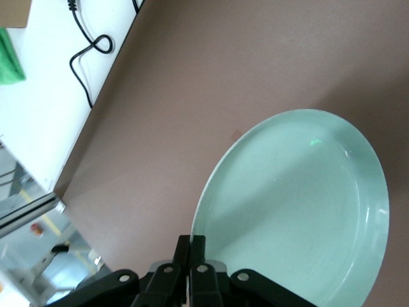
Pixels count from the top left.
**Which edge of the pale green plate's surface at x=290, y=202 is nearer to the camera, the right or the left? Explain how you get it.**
Normal (right, down, forward): x=0.38, y=0.17, z=-0.91
Result: the left edge

